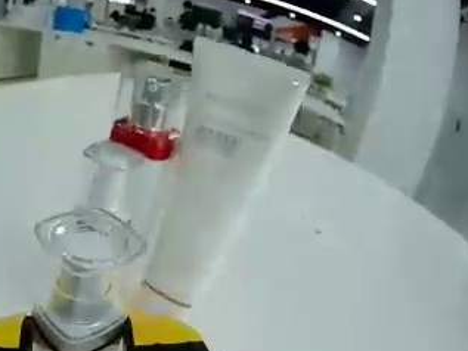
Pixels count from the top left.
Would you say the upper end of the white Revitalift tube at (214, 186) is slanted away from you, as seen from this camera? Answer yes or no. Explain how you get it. Ends: upper (257, 53); lower (154, 312)
Axis, lower to upper (right, down, forward): x=0.37, y=-0.87, z=-0.34
Result: No
